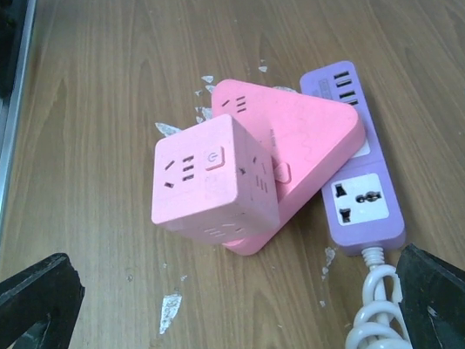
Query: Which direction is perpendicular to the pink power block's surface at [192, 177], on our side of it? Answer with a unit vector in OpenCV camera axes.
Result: (-0.49, -0.37, -0.79)
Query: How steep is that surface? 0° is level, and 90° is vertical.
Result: 26 degrees.
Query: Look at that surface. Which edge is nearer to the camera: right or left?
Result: The right edge.
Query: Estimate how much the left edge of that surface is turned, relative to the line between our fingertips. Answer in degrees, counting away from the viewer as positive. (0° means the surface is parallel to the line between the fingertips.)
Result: 28
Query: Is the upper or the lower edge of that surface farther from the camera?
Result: The upper edge.
